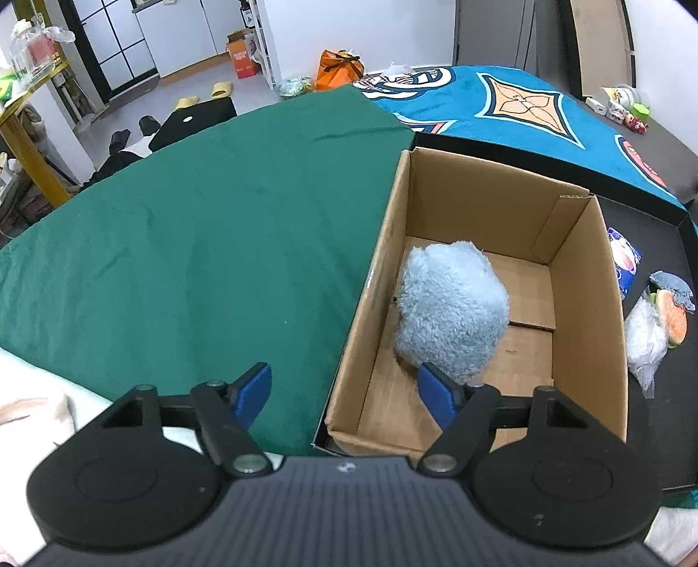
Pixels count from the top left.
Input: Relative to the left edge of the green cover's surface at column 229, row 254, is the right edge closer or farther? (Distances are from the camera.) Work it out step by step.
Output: Normal (right, down, forward): (-0.10, -0.51, -0.85)
Result: closer
